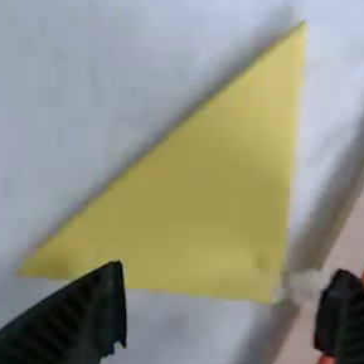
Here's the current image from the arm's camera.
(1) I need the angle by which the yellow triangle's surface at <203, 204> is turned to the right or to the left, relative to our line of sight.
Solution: 5 deg left
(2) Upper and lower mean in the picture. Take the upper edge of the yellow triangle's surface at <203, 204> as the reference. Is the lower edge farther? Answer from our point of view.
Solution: yes
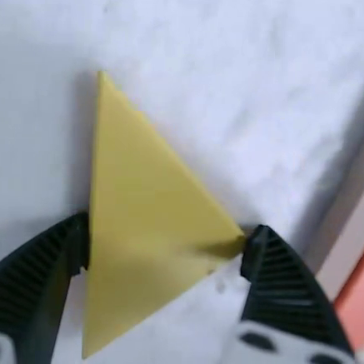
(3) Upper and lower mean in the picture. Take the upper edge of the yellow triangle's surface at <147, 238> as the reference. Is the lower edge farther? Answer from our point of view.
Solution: yes
